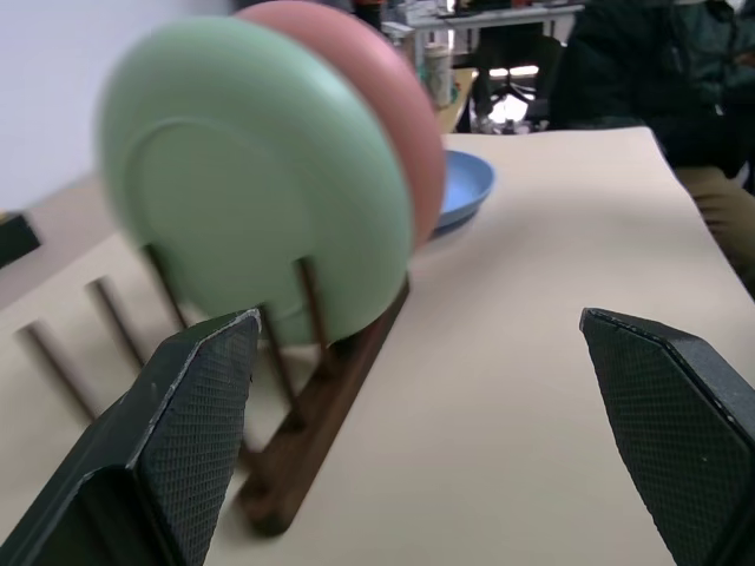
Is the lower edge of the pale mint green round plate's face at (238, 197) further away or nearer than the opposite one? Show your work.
Normal (right, down, forward): [-0.35, 0.55, -0.76]
Result: further away
